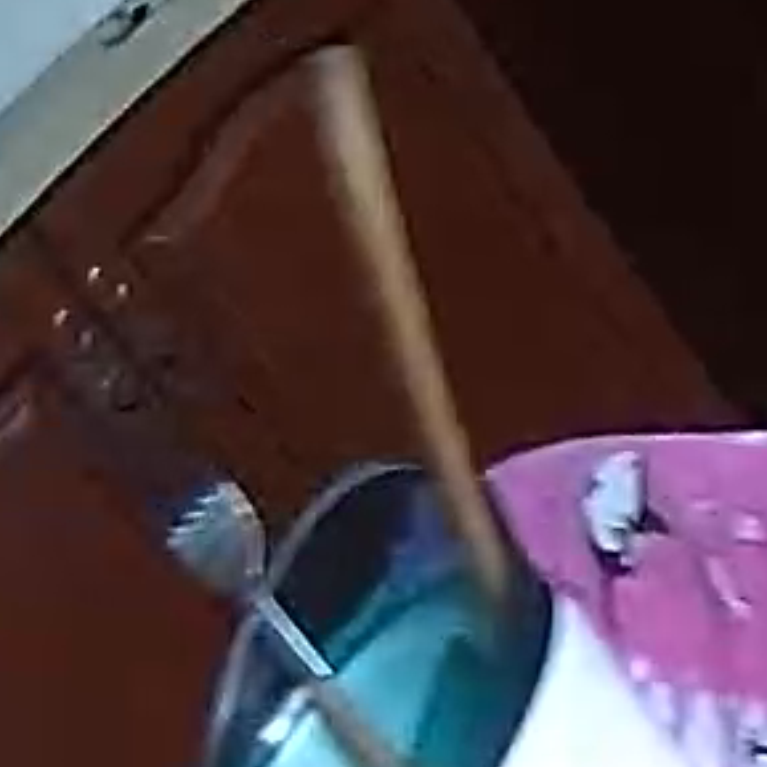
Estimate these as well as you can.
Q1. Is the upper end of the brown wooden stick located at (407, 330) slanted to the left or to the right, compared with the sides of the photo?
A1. to the left

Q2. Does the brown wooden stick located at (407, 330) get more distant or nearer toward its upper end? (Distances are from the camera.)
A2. nearer

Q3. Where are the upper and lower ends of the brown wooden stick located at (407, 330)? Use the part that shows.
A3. (329, 45) and (507, 610)

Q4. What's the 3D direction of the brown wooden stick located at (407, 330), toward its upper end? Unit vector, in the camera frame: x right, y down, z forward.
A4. [-0.34, -0.87, -0.37]

